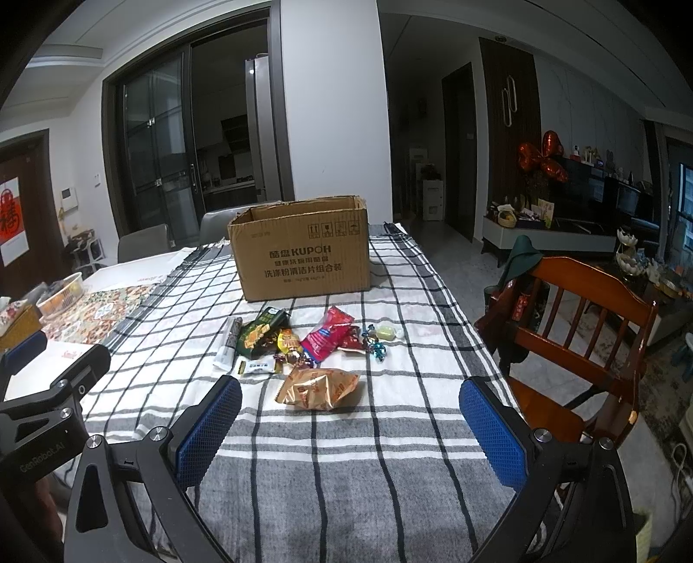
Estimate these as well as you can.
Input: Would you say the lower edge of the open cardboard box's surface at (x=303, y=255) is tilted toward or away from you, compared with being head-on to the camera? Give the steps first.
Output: Normal (right, down, forward): (0.06, 0.48, -0.88)
Result: away from me
